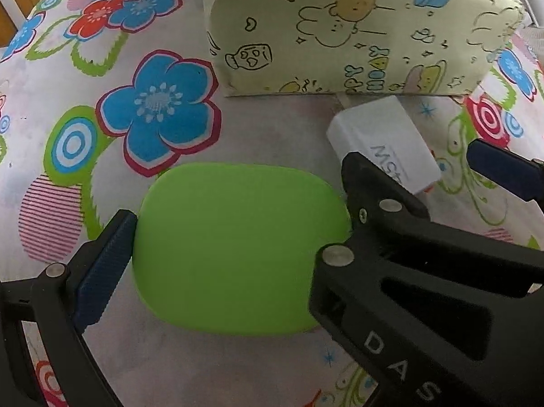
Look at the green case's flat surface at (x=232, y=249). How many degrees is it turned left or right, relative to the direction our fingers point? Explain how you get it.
Normal (right, down, forward): [0.11, -0.23, -0.97]
Fingers: [-0.11, -0.49, 0.87]
Result: 0 deg
